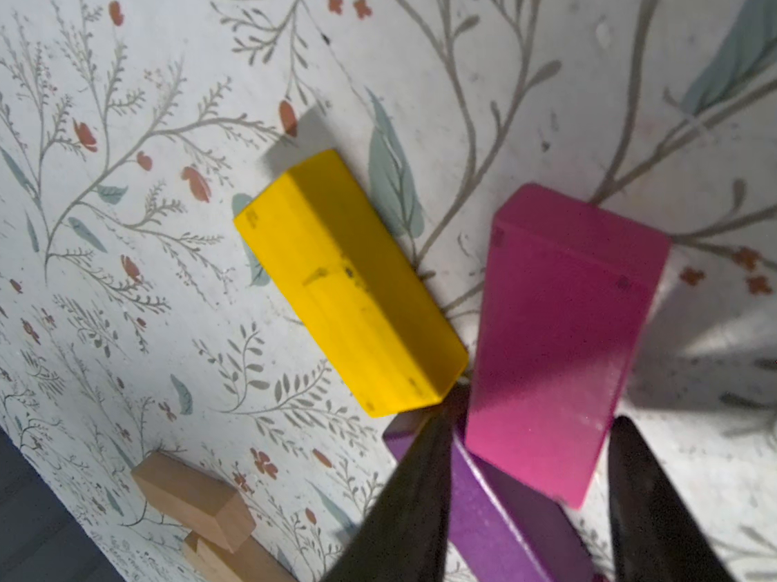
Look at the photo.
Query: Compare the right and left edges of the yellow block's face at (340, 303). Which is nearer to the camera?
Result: right
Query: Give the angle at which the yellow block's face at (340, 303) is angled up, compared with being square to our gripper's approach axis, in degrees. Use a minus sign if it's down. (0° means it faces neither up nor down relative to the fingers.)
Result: 3
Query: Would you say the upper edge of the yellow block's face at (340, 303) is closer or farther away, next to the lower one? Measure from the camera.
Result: closer
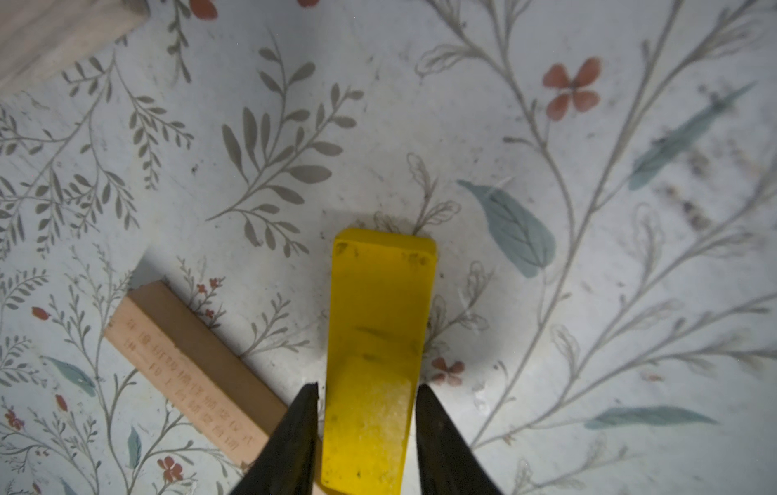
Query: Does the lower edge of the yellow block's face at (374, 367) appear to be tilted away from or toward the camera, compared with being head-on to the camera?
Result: away
